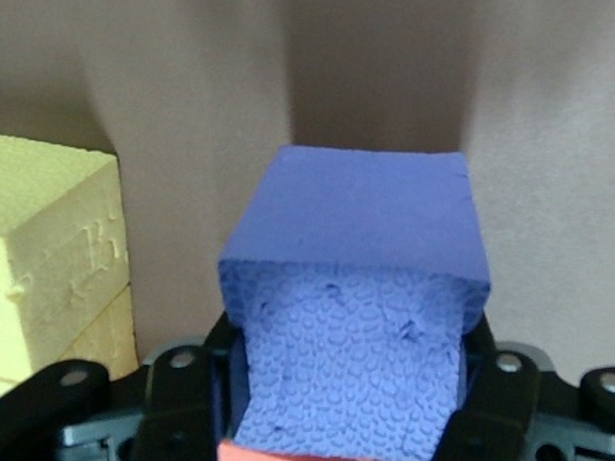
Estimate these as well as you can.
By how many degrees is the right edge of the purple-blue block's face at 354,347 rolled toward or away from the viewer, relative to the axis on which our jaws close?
1° toward
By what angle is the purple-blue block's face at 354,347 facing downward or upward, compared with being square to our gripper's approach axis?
14° down
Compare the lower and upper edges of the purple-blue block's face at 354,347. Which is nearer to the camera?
Upper
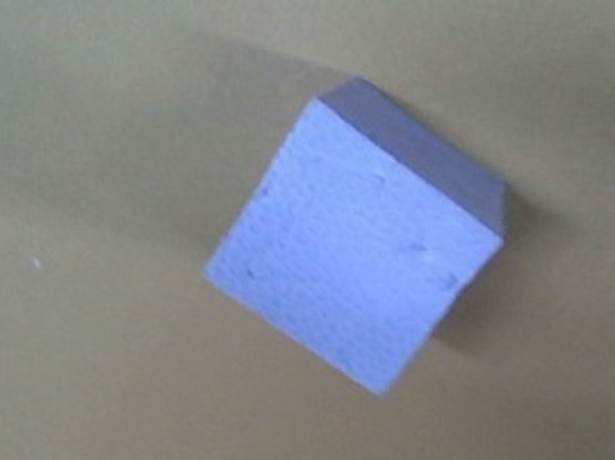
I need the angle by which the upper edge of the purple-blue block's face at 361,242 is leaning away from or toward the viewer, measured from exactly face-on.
17° toward
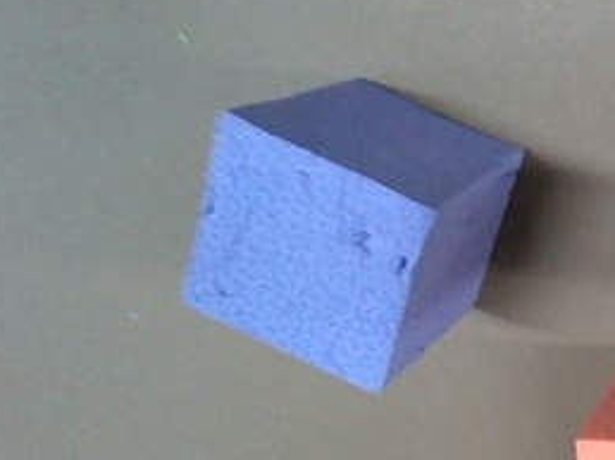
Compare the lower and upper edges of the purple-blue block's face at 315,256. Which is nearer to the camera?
Upper
